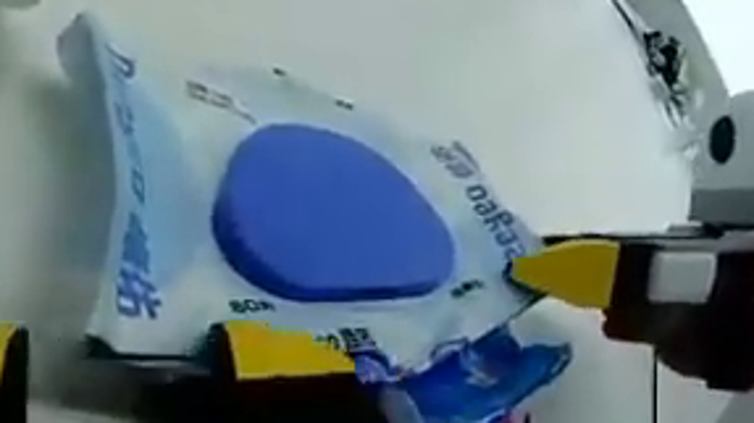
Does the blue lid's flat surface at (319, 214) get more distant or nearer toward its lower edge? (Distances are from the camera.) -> Nearer.
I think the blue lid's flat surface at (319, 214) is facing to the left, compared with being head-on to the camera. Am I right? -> No.
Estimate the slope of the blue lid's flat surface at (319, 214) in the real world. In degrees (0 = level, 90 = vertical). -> 8°.
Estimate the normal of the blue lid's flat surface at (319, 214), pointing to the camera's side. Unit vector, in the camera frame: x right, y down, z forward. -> [0.69, -0.47, -0.55]
